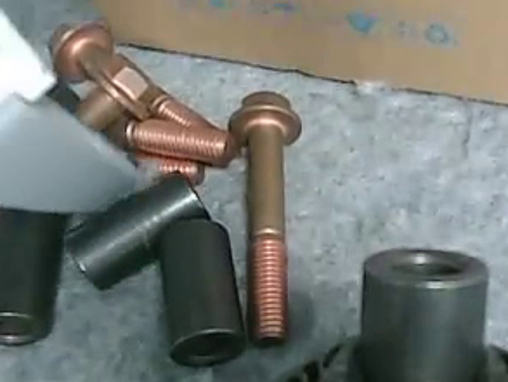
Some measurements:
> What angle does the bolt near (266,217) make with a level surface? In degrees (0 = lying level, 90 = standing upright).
5 degrees
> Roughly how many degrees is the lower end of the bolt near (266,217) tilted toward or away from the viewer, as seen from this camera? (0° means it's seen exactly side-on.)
31 degrees toward
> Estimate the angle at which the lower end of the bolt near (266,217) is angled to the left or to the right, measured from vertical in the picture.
2 degrees right
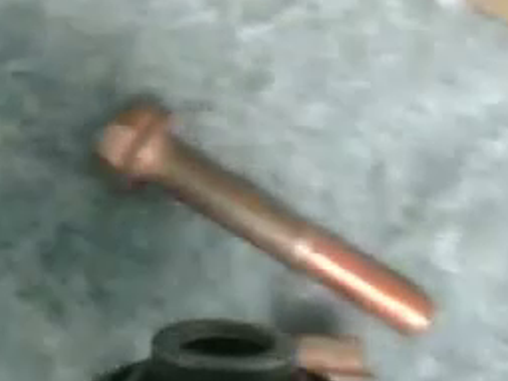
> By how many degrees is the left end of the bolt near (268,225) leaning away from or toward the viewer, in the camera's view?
1 degree away
